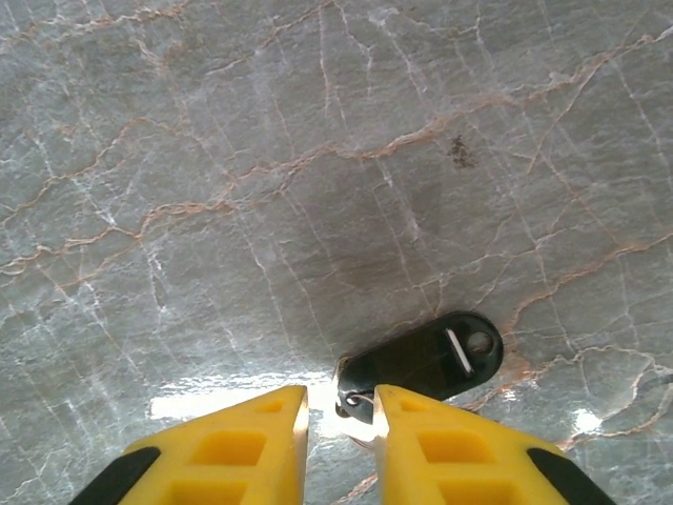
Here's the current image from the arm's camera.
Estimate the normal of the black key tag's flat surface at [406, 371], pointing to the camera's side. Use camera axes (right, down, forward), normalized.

(-0.15, 0.07, -0.99)

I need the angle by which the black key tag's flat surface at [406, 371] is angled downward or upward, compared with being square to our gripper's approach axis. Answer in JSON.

{"direction": "up", "degrees": 22}

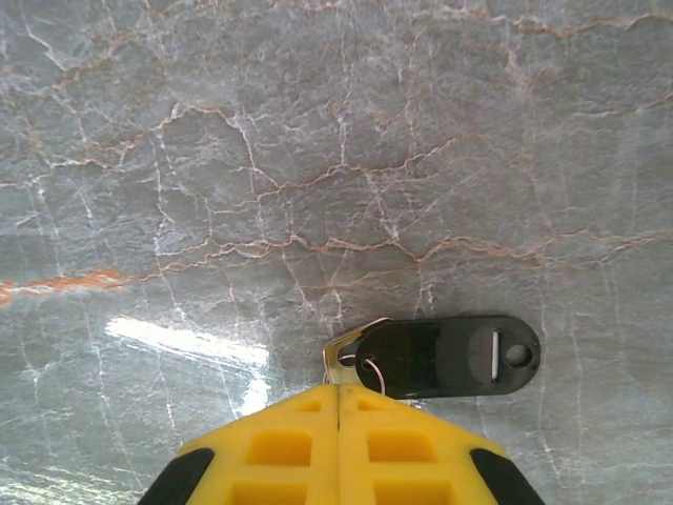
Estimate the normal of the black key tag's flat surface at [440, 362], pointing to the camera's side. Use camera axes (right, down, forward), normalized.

(-0.01, 0.14, -0.99)

